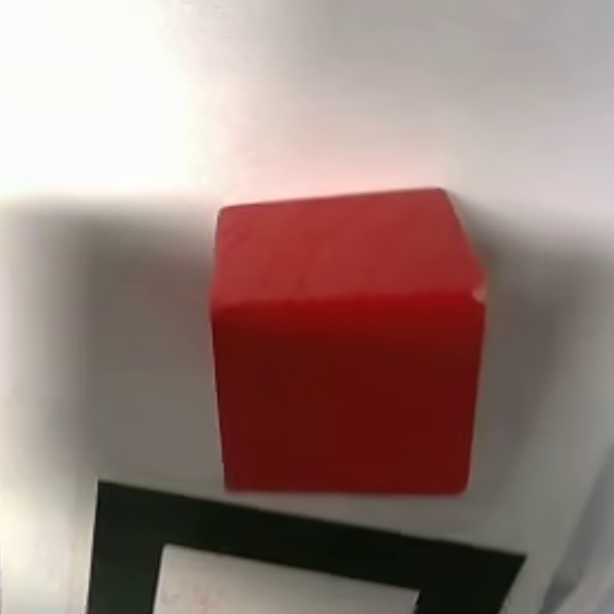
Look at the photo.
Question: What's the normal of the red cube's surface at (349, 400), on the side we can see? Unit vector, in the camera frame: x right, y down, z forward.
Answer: [0.06, 0.50, -0.86]

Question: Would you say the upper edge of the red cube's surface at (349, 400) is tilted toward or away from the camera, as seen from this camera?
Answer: toward

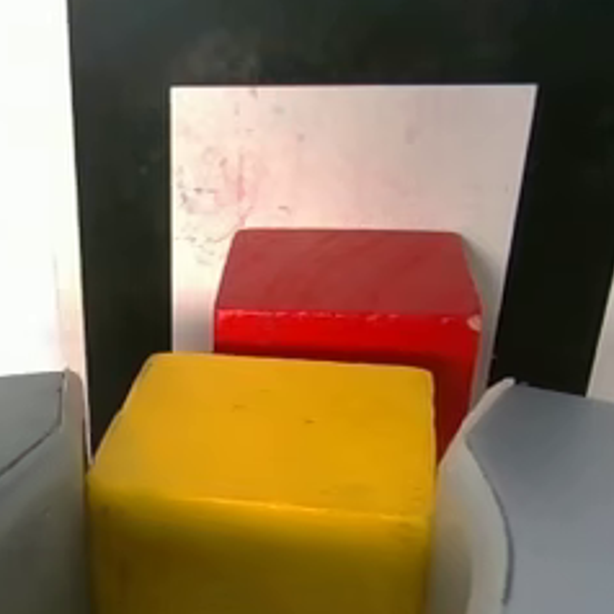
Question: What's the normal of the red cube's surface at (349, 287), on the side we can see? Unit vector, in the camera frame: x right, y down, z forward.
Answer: [0.02, -0.90, -0.43]

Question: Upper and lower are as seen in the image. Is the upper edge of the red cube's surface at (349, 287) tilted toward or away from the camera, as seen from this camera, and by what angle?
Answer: away by 66°

